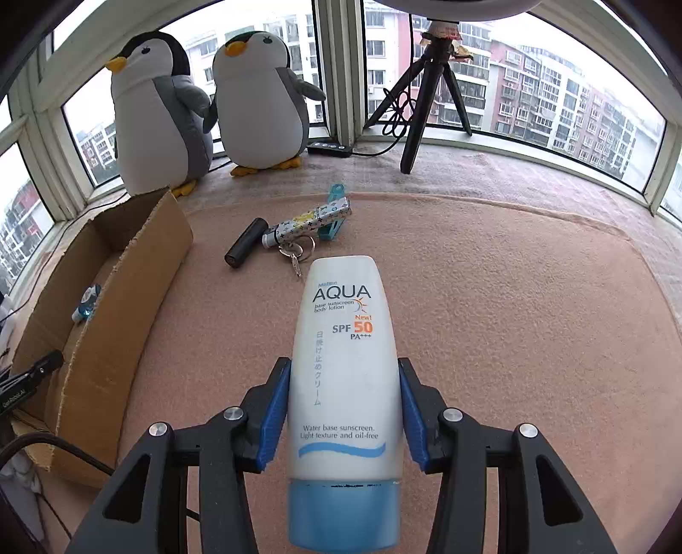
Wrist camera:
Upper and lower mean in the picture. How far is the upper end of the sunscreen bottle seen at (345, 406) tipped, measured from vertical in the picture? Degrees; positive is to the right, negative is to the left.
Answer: 1
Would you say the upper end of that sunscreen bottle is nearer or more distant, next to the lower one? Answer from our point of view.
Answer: more distant
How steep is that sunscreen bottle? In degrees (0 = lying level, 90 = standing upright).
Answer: 2 degrees
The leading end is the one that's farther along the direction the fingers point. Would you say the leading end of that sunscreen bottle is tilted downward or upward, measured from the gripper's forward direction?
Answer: upward
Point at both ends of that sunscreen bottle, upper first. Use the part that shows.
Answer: (347, 255) and (342, 552)
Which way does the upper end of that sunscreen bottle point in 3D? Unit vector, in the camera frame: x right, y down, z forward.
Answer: (0.03, -0.78, 0.62)
